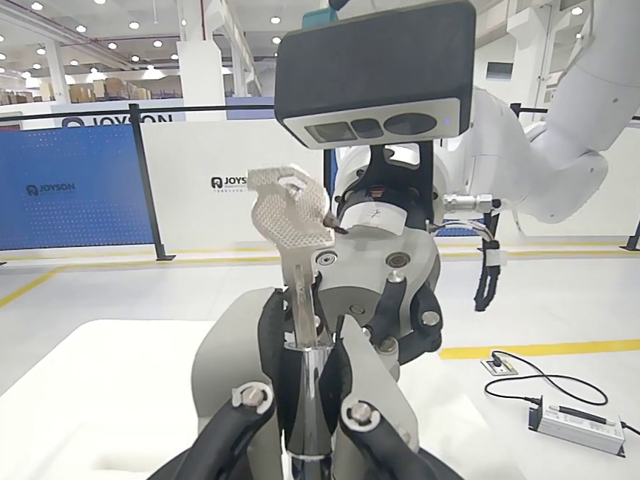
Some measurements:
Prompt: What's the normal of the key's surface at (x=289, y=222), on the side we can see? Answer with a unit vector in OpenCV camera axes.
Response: (-0.07, -0.18, -0.98)

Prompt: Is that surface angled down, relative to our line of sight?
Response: No

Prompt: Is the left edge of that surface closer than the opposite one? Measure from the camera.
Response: No

